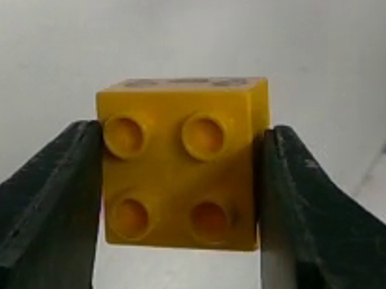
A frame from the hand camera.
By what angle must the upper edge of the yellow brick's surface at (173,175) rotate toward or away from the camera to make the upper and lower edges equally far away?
turn it away from the camera by 13 degrees
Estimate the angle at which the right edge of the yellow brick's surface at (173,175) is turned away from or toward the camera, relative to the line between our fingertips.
toward by 8 degrees
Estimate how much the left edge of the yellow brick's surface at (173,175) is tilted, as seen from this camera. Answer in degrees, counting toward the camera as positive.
-11
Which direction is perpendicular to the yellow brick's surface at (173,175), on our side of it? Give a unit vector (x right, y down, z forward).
[-0.16, 0.19, -0.97]
